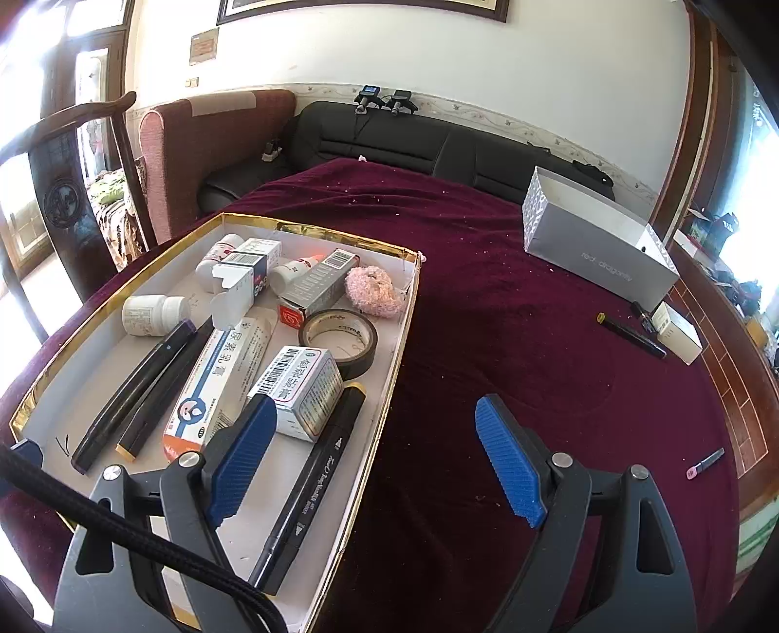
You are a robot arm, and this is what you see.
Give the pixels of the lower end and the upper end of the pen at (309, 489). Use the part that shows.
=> (261, 591) and (357, 383)
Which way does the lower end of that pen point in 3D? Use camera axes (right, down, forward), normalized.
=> (-0.27, 0.61, -0.74)
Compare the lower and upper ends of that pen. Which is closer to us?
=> Lower
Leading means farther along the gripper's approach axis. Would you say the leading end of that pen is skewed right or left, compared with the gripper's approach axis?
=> Right
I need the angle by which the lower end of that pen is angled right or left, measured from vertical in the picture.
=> 25 degrees left
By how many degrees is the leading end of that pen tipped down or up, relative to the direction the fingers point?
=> 26 degrees up
